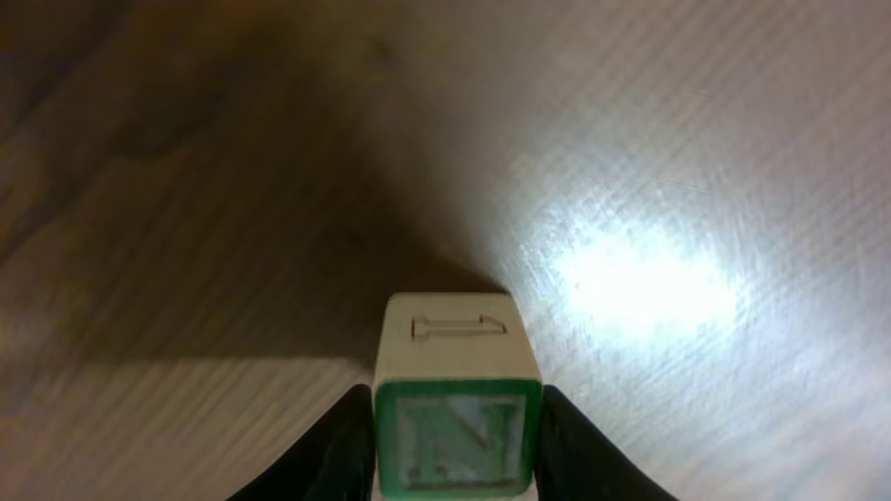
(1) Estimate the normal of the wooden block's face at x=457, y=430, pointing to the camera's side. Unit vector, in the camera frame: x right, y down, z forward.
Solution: (0.02, 0.30, -0.95)
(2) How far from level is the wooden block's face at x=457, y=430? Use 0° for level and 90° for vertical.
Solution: 4°
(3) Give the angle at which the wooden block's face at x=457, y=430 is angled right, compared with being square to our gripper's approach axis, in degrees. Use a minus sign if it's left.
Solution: 2
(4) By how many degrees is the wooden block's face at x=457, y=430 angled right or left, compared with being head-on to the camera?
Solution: Right by 3°
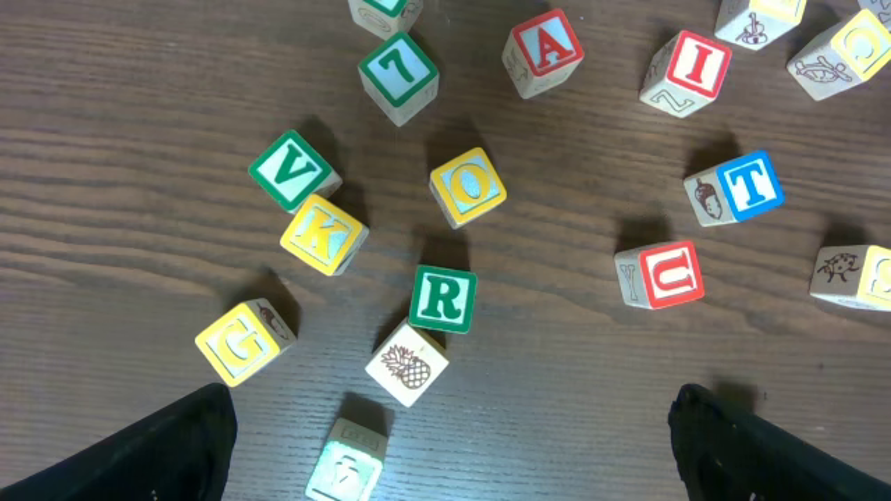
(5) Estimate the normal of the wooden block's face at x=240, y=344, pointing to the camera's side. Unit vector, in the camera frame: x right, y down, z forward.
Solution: (0.05, -0.03, -1.00)
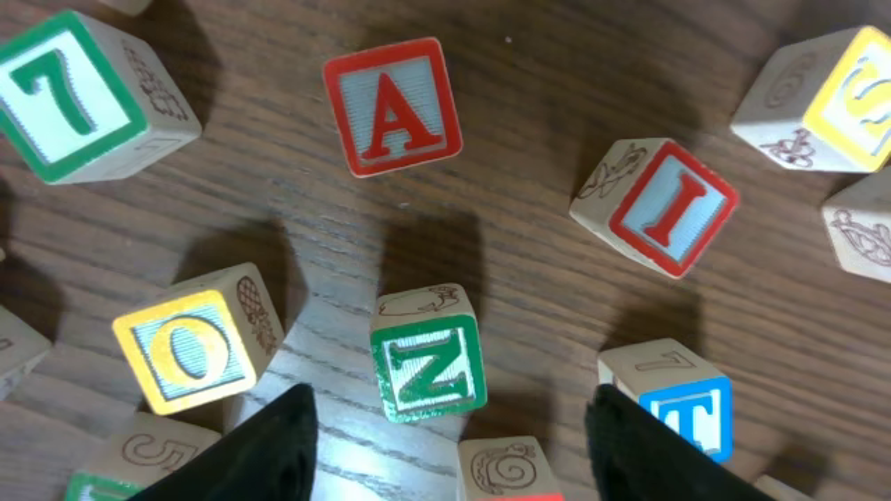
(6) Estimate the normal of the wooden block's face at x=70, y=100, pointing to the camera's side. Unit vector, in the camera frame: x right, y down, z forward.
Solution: (0.08, 0.20, -0.98)
